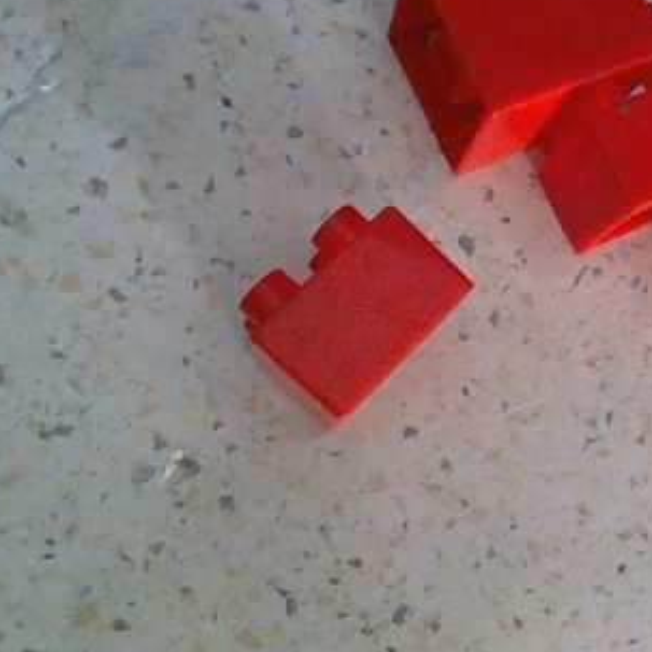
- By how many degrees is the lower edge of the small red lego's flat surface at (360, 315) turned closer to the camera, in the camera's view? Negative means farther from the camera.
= 12
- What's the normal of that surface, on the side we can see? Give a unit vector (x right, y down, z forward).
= (0.02, -0.19, -0.98)
